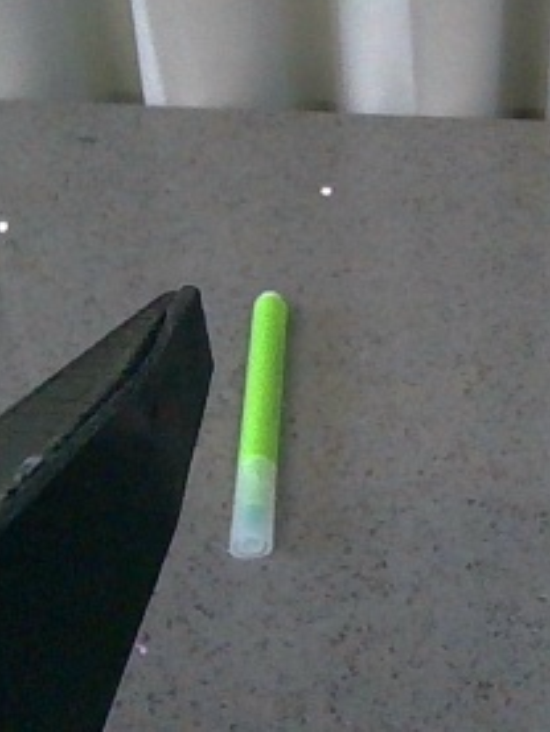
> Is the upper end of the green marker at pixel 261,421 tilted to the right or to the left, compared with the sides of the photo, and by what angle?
Right by 5°.
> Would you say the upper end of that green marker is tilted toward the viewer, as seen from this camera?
No.
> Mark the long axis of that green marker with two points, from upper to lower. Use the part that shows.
271,291 and 249,558
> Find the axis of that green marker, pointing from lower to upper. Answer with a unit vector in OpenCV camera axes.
(0.03, -0.72, 0.70)
